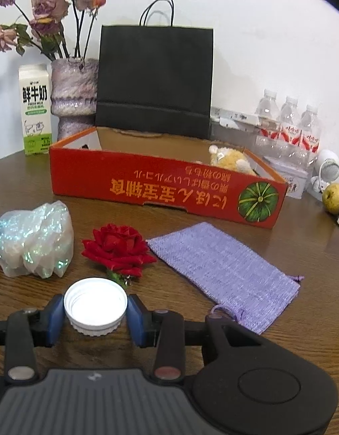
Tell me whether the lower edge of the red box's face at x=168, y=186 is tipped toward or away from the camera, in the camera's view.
Away.
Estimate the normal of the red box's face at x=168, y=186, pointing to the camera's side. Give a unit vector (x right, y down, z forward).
(-0.03, 0.49, -0.87)
